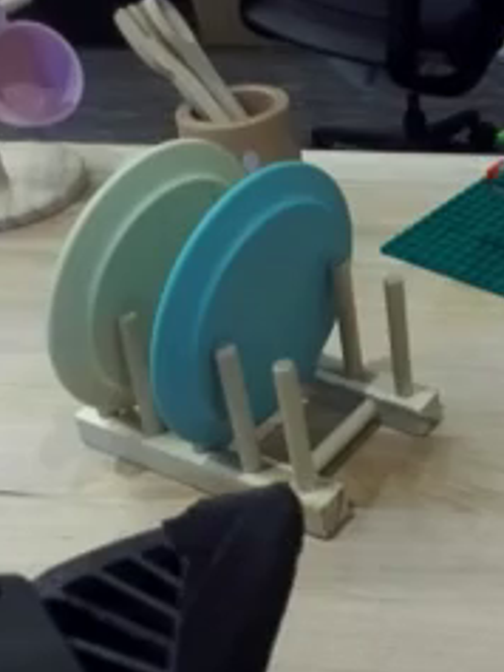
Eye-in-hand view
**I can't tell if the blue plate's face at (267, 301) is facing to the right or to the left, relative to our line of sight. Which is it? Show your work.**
Normal (right, down, forward): x=0.76, y=0.36, z=-0.53
Result: Right.

